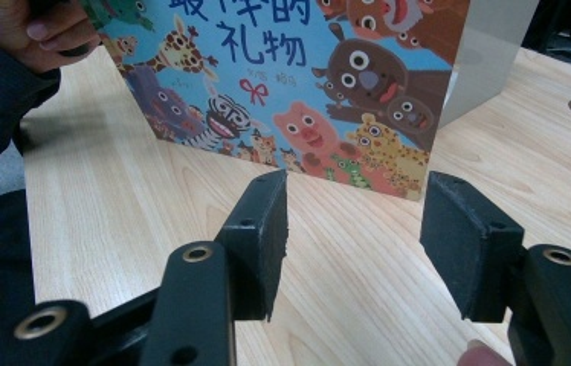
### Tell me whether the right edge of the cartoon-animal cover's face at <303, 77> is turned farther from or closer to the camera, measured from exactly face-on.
closer

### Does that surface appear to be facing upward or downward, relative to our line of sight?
down

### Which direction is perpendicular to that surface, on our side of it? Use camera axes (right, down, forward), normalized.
[-0.42, 0.72, -0.56]

